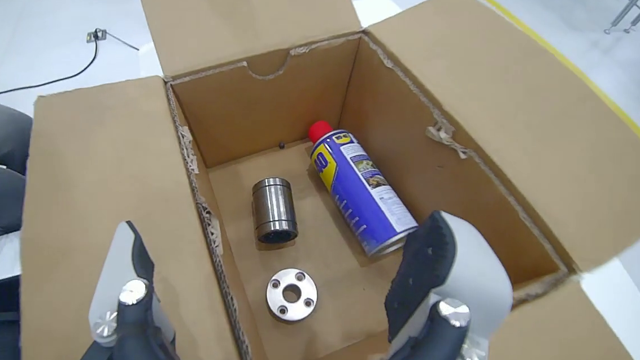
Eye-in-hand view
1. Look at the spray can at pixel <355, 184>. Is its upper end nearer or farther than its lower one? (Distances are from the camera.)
Farther.
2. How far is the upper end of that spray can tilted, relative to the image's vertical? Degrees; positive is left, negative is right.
32
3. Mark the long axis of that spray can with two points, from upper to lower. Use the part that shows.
<315, 122> and <396, 249>
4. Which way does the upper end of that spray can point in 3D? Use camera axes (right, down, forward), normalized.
[-0.45, -0.77, 0.45]
